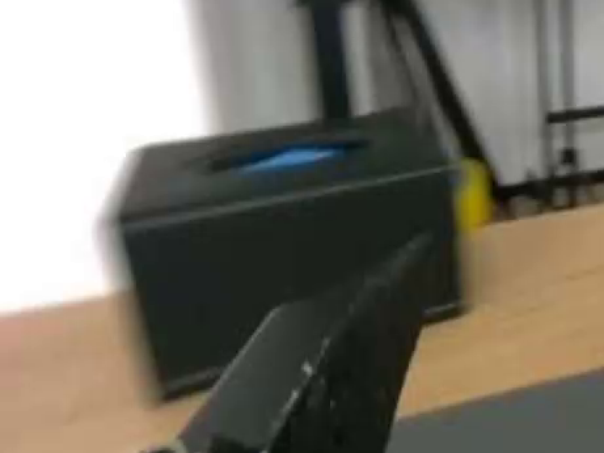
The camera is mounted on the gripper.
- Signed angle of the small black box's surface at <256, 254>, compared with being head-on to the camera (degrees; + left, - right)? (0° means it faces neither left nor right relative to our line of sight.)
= -2
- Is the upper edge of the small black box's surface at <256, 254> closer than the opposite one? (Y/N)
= Y
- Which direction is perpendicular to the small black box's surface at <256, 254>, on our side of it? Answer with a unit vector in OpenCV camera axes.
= (0.08, 0.35, -0.93)
